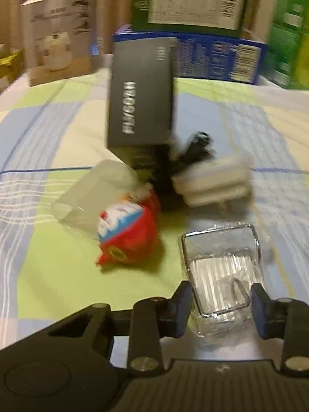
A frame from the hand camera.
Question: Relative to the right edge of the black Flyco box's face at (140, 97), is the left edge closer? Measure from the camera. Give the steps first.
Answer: Normal (right, down, forward): (-0.08, 0.06, -0.99)
Result: nope

